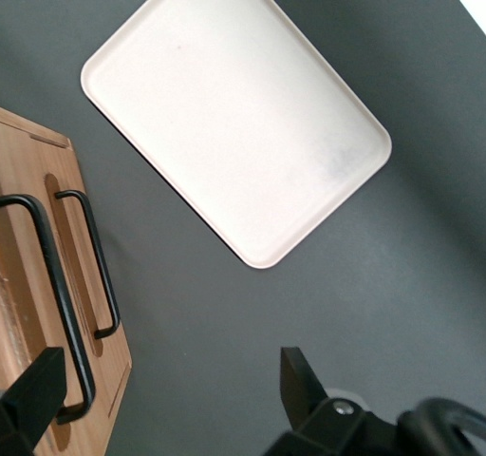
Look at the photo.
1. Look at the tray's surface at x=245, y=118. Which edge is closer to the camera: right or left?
the left edge
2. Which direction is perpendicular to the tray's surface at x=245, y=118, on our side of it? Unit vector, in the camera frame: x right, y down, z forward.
[0.14, 0.12, -0.98]
